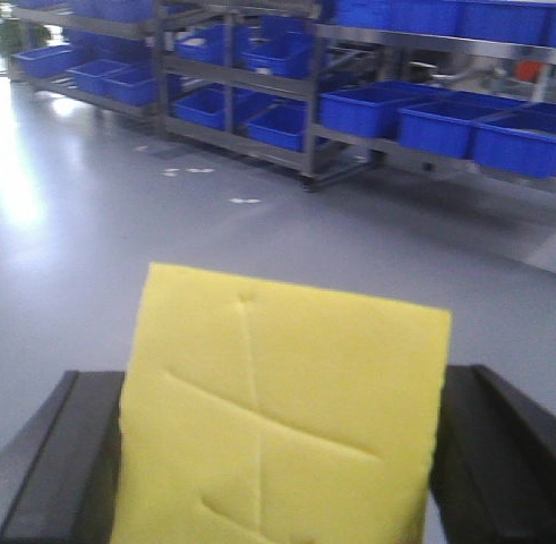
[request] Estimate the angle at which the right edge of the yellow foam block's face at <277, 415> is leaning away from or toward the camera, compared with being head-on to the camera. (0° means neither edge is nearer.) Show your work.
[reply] Normal (right, down, forward): x=-0.05, y=-0.18, z=-0.98
Result: 3° toward
